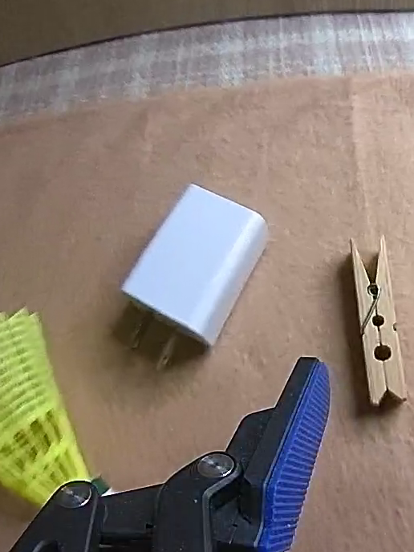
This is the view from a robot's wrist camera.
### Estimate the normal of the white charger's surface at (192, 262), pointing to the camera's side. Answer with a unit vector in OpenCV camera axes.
[-0.20, -0.37, -0.91]

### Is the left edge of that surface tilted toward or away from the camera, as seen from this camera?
Away

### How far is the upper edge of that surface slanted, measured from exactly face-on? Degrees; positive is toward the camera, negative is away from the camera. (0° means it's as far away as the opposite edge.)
-24

